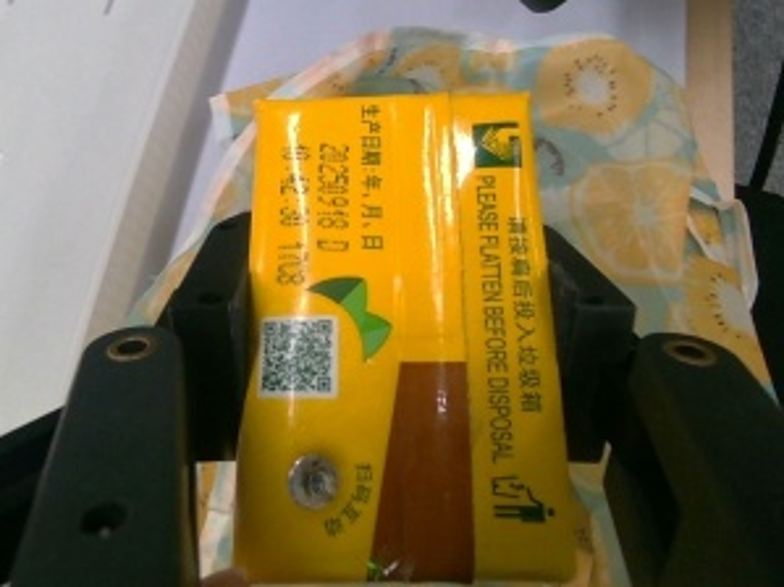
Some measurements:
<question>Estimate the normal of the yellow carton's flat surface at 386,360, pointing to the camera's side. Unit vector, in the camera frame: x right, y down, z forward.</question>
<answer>(0.05, -0.25, -0.97)</answer>
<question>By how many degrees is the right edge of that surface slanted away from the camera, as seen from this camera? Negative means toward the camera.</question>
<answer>2</answer>
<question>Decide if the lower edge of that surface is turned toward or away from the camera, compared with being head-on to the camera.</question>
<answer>toward</answer>
